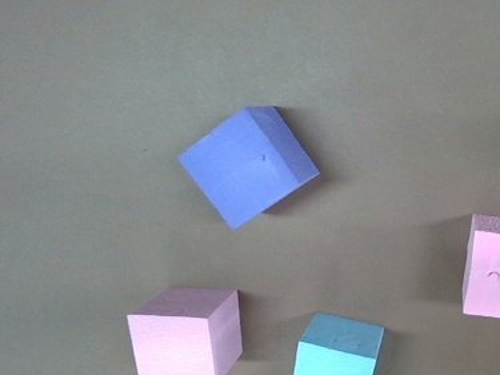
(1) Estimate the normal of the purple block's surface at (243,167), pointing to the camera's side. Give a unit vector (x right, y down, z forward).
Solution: (-0.31, 0.17, -0.93)
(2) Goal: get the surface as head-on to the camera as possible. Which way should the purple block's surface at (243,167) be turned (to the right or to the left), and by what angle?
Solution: turn it right by 19°
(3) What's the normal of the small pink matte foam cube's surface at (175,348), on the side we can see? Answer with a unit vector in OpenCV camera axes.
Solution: (-0.32, 0.16, -0.93)
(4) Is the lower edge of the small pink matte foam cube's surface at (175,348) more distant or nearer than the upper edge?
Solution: more distant
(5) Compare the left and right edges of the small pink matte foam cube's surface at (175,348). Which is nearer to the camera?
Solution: right
